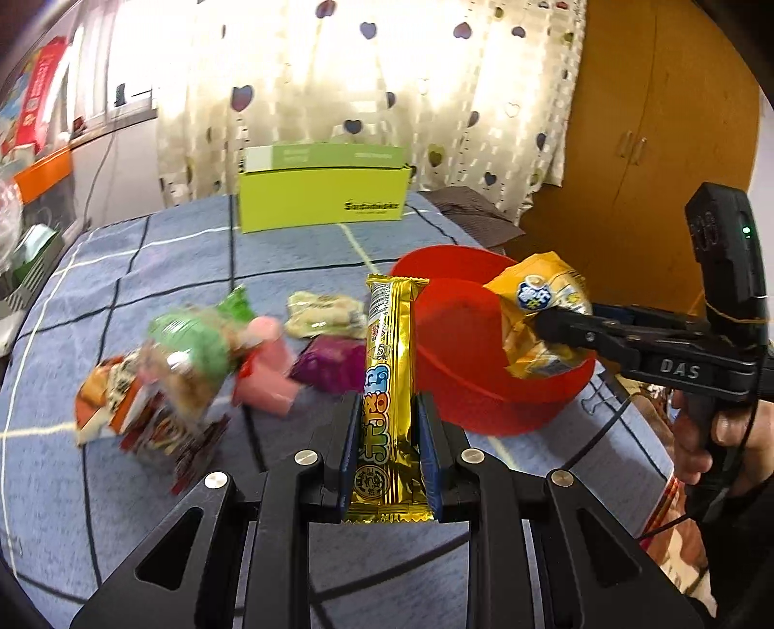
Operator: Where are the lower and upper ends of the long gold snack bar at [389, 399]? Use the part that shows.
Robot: [387, 523] and [390, 274]
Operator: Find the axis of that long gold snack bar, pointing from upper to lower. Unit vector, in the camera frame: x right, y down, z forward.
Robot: [-0.01, 0.80, -0.60]
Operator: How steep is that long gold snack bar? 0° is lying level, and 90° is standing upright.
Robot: 12 deg
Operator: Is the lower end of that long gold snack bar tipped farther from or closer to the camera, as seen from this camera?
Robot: closer
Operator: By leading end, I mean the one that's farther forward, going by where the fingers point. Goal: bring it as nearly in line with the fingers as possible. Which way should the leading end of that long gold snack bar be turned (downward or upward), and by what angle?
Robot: turn it down by 40 deg
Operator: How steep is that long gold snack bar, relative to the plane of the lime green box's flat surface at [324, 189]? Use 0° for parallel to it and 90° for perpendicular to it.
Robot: 64 deg
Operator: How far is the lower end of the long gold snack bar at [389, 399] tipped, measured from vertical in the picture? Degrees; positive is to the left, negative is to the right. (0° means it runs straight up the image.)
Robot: 1
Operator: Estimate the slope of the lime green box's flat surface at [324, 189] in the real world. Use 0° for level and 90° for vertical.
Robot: 89 deg
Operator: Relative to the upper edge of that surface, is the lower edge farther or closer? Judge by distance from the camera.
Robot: farther
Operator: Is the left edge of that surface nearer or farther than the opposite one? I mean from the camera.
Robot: nearer
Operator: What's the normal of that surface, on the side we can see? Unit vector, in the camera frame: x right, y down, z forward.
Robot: [0.41, 0.64, -0.66]
